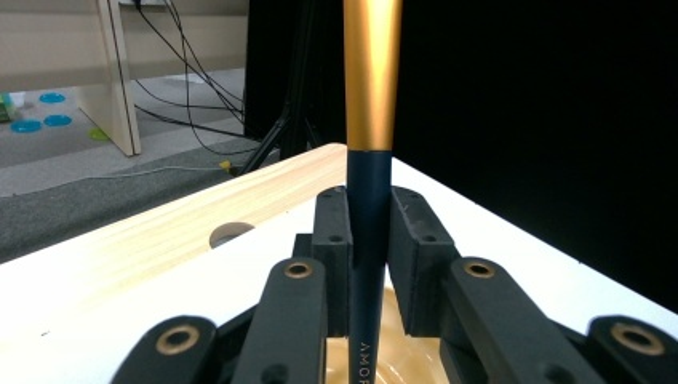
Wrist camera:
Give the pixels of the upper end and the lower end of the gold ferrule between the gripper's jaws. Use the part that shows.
[377, 0] and [369, 150]

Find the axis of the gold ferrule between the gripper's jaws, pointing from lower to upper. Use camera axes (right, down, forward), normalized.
(0.03, -0.96, -0.28)

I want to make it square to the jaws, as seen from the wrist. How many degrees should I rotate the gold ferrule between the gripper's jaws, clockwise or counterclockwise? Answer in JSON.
{"turn": "CCW", "degrees": 1}

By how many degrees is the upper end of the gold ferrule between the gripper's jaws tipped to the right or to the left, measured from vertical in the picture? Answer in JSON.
{"direction": "right", "degrees": 3}

